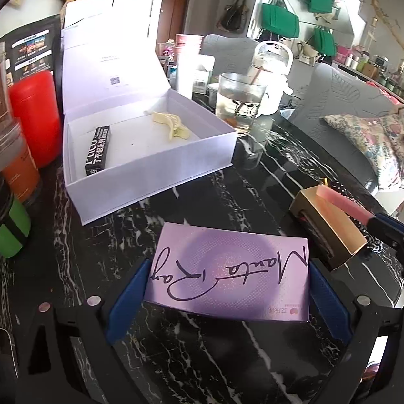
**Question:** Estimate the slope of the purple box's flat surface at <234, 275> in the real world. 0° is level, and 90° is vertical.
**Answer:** 14 degrees

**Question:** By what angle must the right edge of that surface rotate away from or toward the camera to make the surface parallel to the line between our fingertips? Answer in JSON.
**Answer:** {"turn": "away", "degrees": 2}

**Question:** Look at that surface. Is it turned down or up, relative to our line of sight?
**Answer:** Up

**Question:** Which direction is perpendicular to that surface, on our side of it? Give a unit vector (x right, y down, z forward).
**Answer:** (-0.12, -0.56, -0.82)

